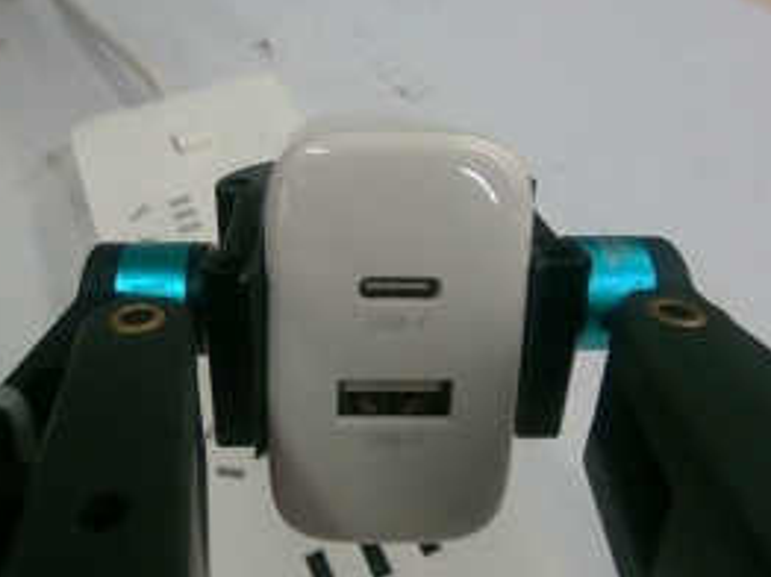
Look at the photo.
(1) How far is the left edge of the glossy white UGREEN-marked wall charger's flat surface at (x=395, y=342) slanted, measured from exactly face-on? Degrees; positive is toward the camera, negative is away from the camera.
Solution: 5
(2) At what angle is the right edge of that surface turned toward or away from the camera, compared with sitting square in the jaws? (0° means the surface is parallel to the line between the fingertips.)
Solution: toward the camera by 2°
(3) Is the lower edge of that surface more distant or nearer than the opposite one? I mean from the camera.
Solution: more distant
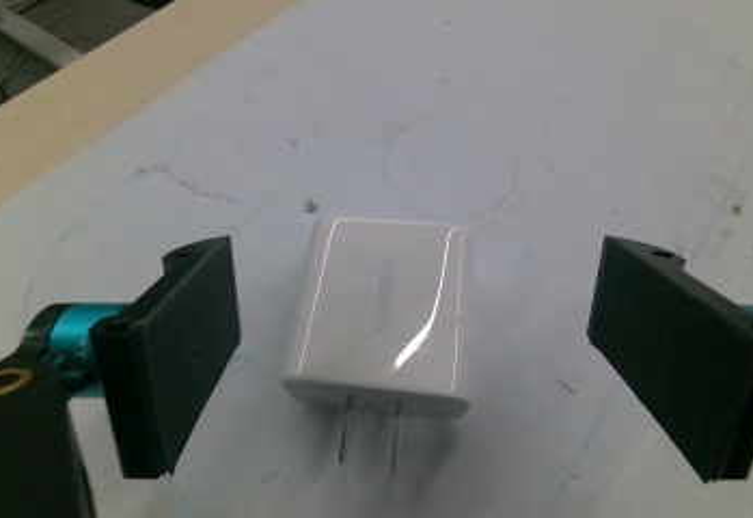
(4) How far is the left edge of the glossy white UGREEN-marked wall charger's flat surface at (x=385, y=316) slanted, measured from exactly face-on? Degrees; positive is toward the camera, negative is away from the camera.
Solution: -1
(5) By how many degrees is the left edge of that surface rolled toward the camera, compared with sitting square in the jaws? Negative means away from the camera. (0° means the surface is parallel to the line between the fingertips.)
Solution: -3
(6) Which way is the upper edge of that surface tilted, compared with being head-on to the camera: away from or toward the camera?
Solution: away from the camera
